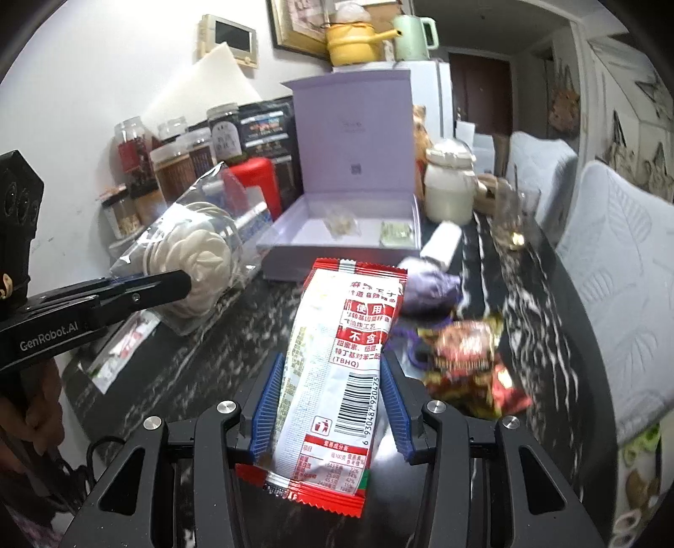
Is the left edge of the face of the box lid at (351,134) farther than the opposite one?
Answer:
Yep.
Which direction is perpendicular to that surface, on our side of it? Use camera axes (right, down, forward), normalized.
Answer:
x=-0.24, y=0.51, z=-0.82
